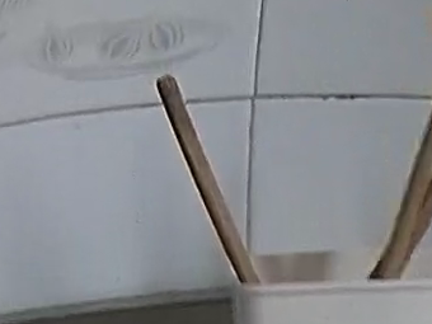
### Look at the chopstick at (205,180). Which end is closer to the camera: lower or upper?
The upper end

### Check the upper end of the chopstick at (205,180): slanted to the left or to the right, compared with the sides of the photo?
Left

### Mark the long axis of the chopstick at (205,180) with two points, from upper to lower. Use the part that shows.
(163,75) and (251,286)

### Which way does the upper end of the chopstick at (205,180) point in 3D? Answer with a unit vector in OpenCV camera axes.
(-0.40, -0.89, -0.24)

